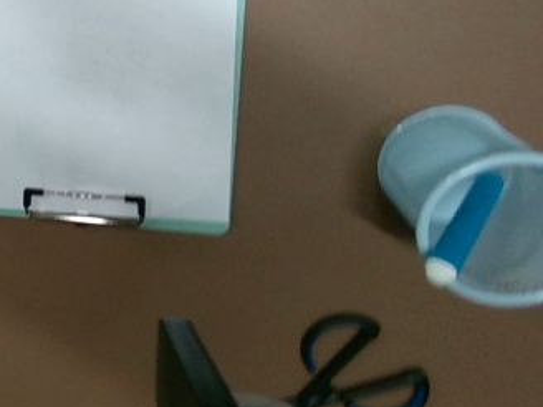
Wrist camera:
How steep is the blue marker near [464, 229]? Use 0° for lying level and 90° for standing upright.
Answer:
52°
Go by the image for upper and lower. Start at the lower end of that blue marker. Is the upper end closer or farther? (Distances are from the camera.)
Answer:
farther
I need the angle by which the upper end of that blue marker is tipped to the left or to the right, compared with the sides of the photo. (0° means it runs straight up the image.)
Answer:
right by 30°
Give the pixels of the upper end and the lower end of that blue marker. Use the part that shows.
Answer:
[496, 173] and [433, 284]
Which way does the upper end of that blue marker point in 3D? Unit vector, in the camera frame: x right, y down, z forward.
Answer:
(0.47, -0.56, 0.68)
